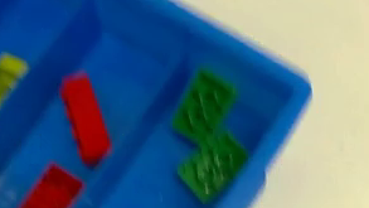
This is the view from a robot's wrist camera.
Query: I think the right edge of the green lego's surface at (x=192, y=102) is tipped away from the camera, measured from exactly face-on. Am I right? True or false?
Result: false
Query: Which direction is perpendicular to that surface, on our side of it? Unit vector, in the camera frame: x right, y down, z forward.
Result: [-0.38, 0.11, -0.92]
